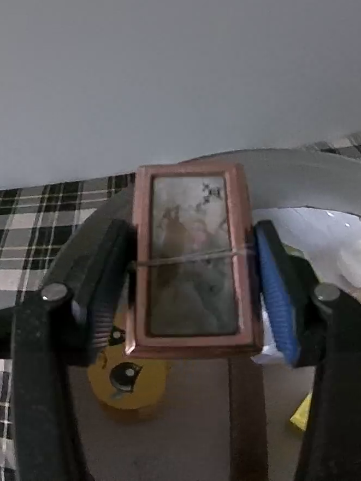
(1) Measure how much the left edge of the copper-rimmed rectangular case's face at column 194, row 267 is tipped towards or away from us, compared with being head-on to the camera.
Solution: Away by 1°.
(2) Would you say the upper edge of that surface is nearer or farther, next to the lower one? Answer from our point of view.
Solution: Farther.
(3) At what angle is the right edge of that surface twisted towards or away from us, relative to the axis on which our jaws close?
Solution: Towards by 2°.
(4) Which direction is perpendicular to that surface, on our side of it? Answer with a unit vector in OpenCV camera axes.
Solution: (-0.05, -0.40, -0.92)
